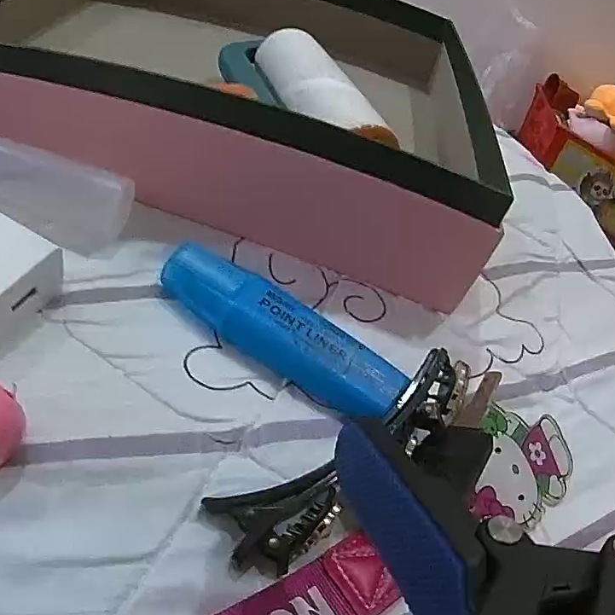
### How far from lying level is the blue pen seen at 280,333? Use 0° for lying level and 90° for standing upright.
3 degrees.

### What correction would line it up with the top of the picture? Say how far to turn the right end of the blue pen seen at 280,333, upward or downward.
Turn it 35 degrees upward.

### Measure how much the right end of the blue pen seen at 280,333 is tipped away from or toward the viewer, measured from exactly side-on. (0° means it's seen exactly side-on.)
6 degrees toward the viewer.

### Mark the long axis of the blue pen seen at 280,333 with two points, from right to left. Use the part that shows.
389,410 and 169,256

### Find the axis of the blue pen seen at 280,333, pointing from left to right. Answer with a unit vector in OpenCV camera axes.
x=0.83, y=0.55, z=-0.08

